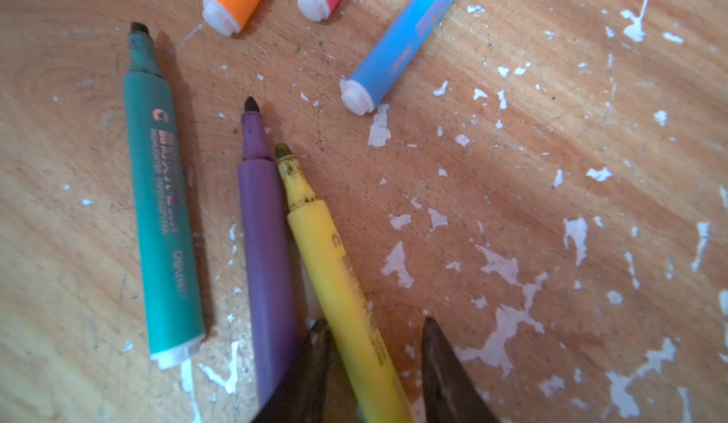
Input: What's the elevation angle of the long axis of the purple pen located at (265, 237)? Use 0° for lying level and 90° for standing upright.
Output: 0 degrees
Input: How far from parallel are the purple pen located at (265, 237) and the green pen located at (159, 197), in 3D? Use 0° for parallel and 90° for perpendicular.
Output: 4 degrees
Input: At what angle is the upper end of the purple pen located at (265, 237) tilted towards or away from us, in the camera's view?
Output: 2 degrees away from us
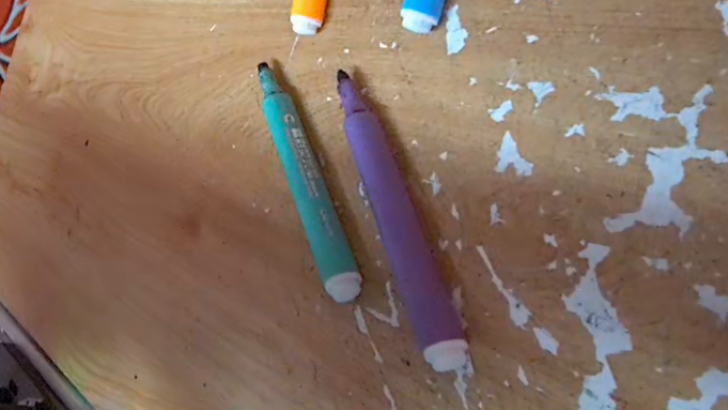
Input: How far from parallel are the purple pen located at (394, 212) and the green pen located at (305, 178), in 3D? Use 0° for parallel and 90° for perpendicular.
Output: 4 degrees
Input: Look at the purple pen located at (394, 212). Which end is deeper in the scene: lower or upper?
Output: the upper end
